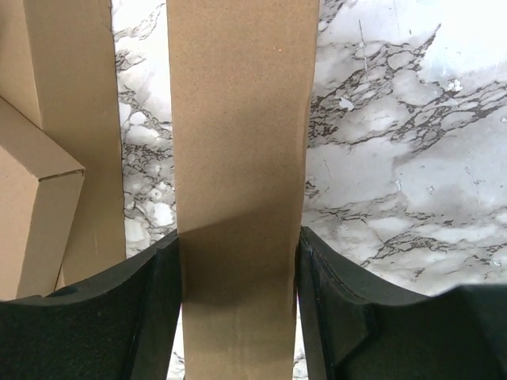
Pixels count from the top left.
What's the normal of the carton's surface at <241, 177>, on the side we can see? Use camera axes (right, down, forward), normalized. [-0.08, 0.23, -0.97]
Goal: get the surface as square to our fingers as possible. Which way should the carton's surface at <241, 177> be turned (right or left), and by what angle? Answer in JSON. {"turn": "right", "degrees": 6}
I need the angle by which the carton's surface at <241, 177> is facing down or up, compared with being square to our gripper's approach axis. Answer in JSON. {"direction": "up", "degrees": 36}
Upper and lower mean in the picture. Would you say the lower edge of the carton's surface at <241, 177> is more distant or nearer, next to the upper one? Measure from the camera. more distant
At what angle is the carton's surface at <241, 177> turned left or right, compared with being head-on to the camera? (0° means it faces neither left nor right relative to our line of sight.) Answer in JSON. {"direction": "left", "degrees": 7}
